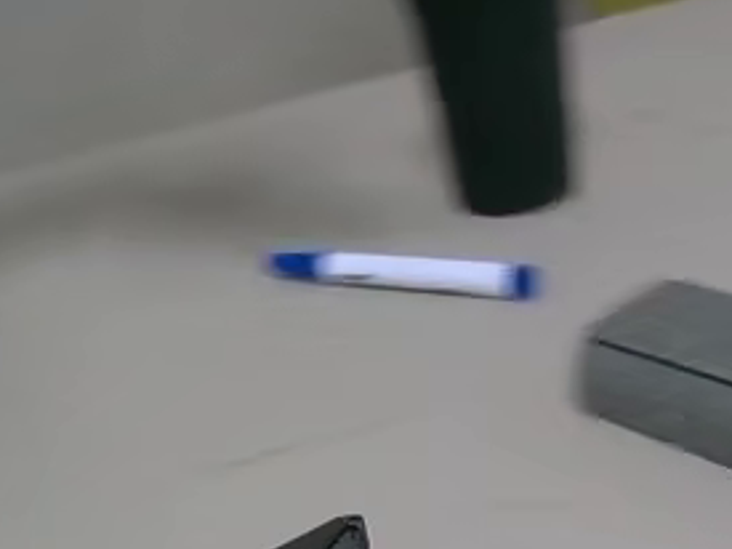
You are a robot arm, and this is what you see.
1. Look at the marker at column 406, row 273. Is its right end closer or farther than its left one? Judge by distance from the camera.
closer
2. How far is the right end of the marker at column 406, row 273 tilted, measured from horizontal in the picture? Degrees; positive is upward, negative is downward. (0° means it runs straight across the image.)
-5
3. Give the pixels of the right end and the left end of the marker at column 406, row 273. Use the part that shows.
column 538, row 284 and column 270, row 262
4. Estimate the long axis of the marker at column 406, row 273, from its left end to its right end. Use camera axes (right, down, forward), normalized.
x=0.80, y=0.05, z=-0.60
